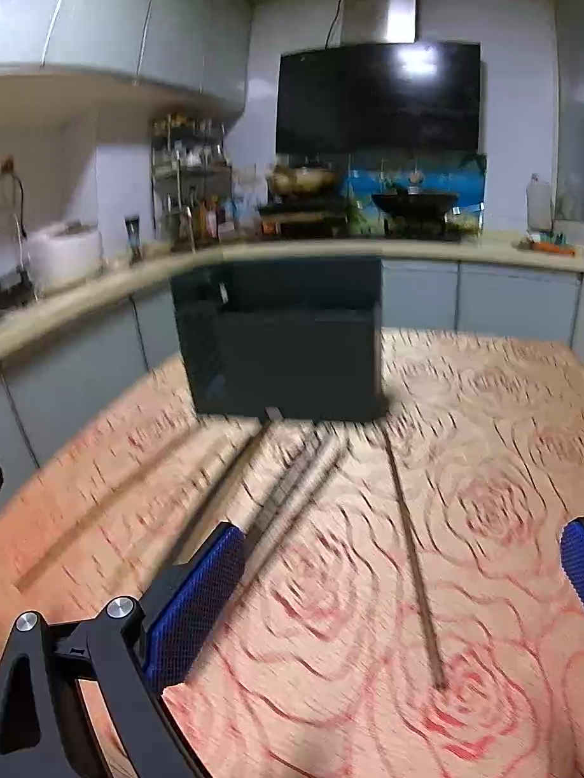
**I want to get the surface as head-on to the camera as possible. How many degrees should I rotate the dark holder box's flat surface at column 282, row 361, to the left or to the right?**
Turn it 21 deg right

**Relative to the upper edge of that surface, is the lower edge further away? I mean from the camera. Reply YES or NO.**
YES

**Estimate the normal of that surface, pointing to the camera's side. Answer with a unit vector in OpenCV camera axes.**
x=-0.31, y=0.45, z=-0.84

